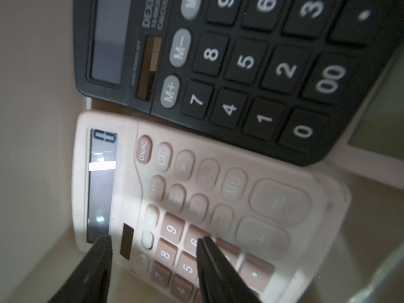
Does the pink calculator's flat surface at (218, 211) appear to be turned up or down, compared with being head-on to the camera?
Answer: Down.
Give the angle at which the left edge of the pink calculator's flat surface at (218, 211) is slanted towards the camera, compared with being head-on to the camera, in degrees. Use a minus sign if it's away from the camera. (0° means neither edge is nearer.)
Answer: -8
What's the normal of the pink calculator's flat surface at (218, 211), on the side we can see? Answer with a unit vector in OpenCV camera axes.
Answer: (-0.17, 0.25, -0.95)
